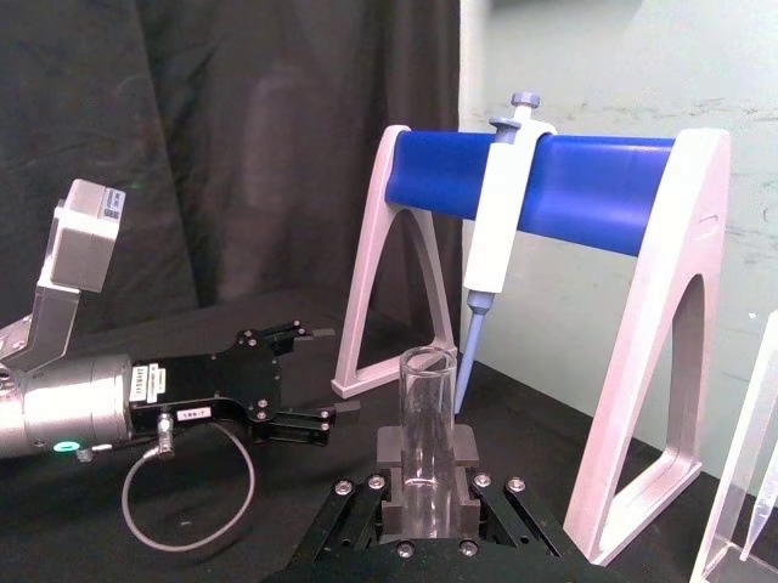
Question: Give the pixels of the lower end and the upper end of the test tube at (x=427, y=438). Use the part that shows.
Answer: (x=431, y=537) and (x=424, y=348)

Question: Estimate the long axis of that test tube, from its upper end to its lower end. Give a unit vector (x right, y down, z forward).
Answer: [0.04, 1.00, 0.06]

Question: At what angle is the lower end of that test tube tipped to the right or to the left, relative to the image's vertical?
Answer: right by 2°

